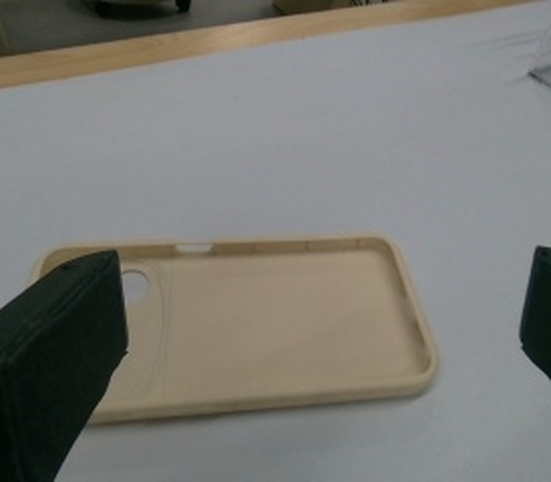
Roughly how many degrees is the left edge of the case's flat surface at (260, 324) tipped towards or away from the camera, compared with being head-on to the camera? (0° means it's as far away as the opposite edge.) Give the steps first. Normal (right, down, forward): x=0.05, y=-0.68, z=-0.73
Result: 2 degrees towards
